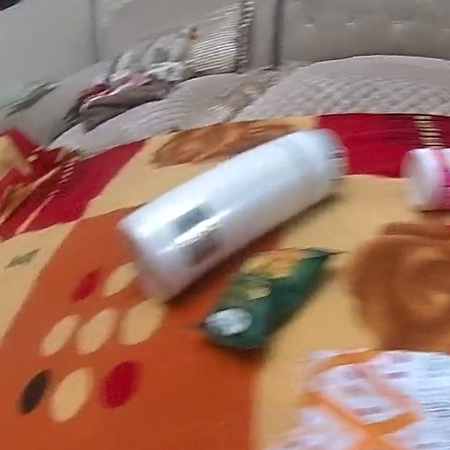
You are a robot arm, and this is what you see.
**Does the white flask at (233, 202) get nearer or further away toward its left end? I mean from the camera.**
nearer

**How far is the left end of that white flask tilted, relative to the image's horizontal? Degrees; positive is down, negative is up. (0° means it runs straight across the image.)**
31

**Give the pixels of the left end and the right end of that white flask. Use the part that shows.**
(133, 272) and (342, 146)

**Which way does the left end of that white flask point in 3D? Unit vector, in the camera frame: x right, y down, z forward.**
(-0.78, 0.47, -0.41)

